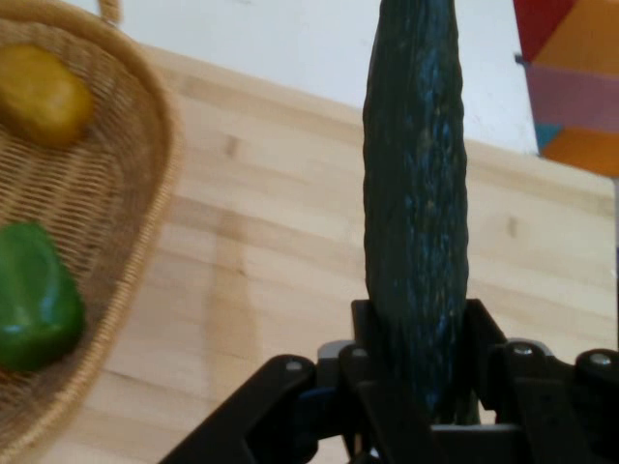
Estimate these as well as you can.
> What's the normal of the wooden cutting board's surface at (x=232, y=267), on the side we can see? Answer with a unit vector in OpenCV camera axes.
(0.17, -0.44, -0.88)
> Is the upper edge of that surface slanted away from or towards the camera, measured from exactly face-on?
away from the camera
